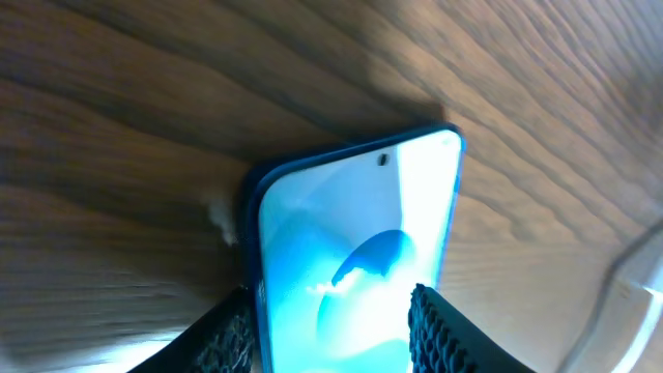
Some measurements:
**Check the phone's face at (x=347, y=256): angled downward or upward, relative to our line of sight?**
Down

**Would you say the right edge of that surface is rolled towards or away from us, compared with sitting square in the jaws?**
Away

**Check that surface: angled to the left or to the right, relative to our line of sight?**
Right

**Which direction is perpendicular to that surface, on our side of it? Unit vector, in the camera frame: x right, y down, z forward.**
(0.51, 0.33, -0.80)

